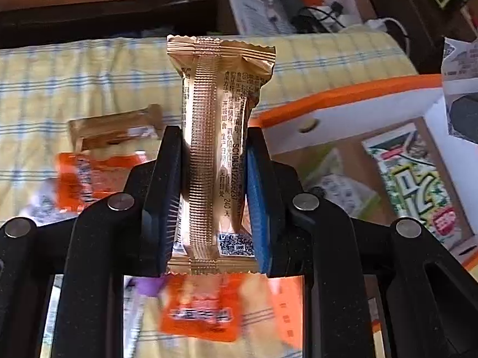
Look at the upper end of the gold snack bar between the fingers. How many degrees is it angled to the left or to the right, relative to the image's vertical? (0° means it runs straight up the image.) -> 5 degrees to the right.
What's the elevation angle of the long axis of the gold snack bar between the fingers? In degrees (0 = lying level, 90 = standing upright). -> 22 degrees.
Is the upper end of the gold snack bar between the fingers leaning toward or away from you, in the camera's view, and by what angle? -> 3 degrees toward me.
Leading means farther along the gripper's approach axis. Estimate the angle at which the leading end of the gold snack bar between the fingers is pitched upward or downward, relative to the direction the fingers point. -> 59 degrees upward.
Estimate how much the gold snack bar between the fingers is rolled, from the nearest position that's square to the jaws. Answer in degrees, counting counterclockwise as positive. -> -5
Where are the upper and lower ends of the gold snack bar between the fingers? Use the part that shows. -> x=225, y=38 and x=205, y=275
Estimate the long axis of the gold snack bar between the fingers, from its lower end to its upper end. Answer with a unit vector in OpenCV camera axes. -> x=0.08, y=-0.99, z=-0.10
